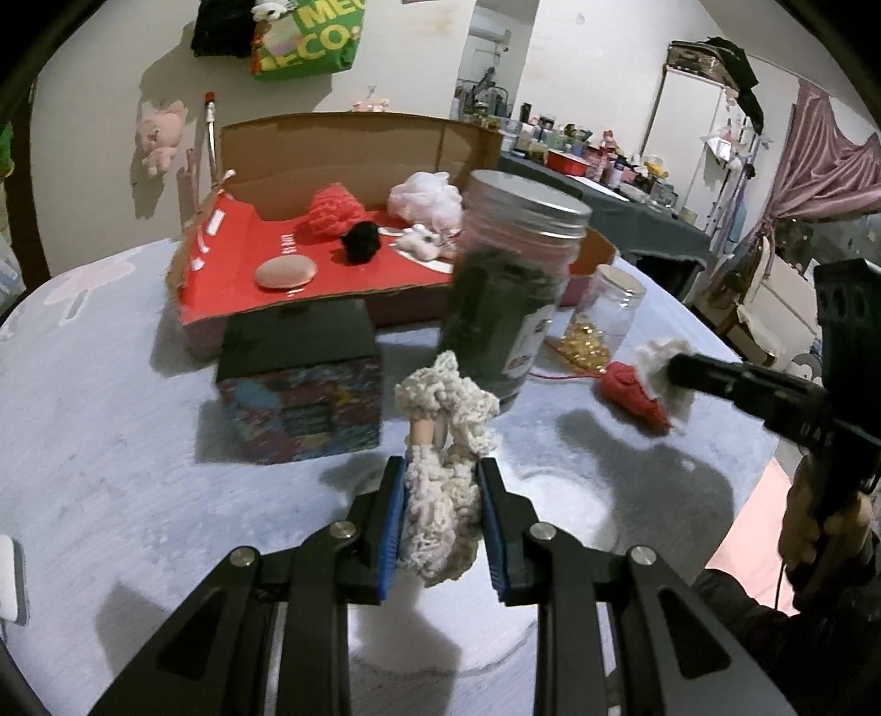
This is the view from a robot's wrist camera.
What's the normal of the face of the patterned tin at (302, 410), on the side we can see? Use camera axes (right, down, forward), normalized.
x=0.33, y=0.67, z=-0.67
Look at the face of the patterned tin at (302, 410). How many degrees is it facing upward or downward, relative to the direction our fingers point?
Down by 34°
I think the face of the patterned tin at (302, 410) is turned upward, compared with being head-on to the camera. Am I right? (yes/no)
No
